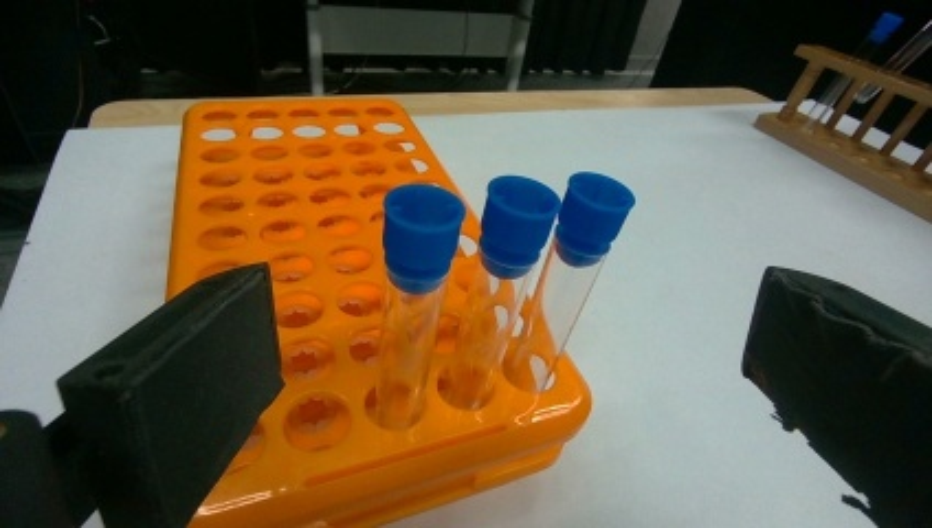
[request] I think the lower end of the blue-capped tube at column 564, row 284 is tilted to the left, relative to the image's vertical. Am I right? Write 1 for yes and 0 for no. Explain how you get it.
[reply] Ends: lower column 519, row 388; upper column 610, row 178
Result: 1
